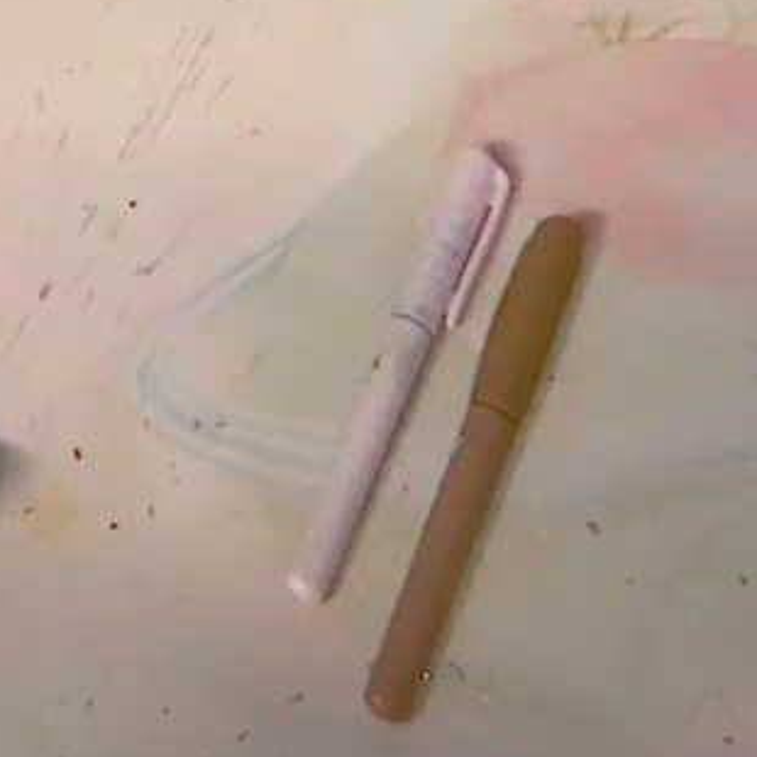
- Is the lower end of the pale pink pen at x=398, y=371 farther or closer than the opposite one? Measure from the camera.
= Closer.
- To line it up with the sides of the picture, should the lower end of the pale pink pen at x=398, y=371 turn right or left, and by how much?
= Turn it right by 23°.
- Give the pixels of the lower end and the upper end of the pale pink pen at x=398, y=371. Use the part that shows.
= x=301, y=597 and x=492, y=151
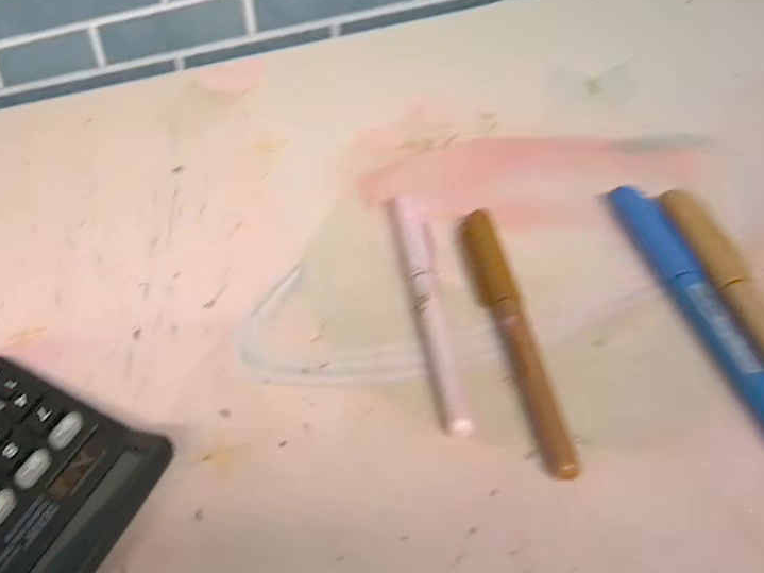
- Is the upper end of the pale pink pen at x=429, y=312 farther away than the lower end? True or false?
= True.
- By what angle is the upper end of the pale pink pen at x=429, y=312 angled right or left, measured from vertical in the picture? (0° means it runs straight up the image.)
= Left by 13°.
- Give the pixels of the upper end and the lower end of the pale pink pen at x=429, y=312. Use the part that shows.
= x=402, y=195 and x=457, y=436
